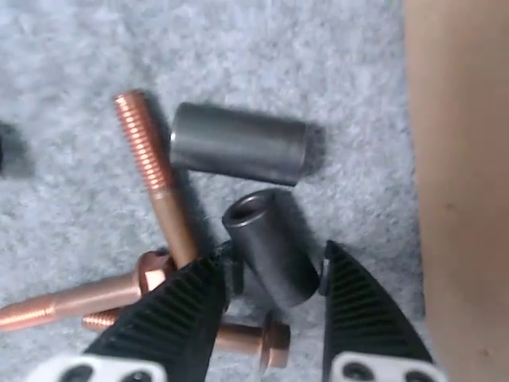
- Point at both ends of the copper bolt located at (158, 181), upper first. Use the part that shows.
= (127, 92) and (187, 265)
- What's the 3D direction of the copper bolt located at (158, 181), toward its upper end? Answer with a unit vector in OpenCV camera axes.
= (-0.23, -0.91, -0.34)
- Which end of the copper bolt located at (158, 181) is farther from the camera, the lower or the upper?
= the lower end
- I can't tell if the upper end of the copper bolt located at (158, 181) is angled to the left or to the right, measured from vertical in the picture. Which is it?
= to the left
